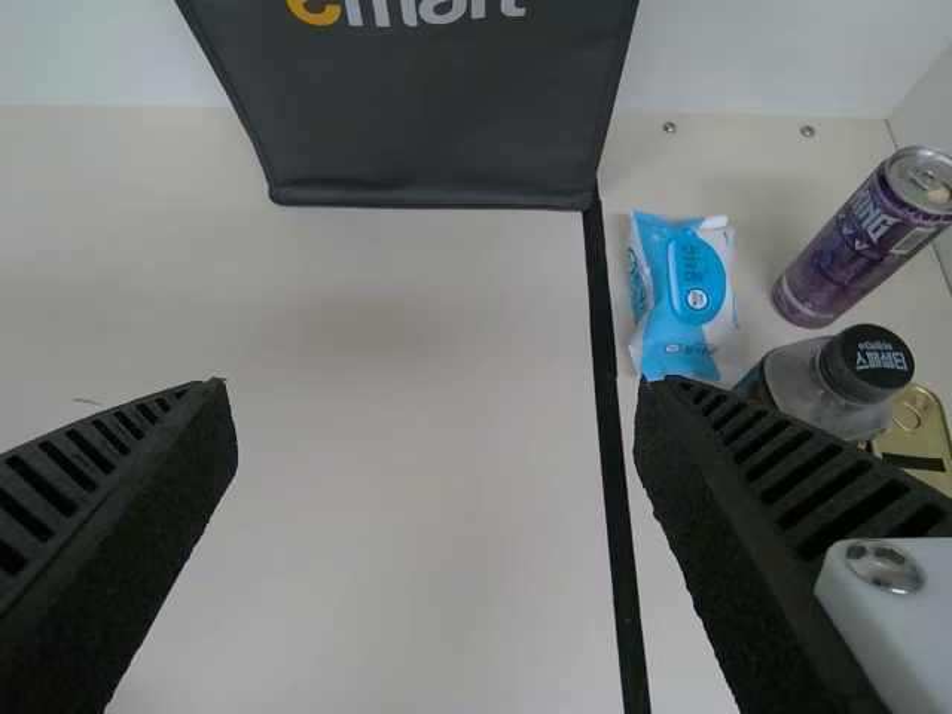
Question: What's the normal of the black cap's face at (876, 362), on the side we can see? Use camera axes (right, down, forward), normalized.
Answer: (-0.02, -0.39, -0.92)

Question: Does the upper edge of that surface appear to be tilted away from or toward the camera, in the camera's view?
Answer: Away from the camera.

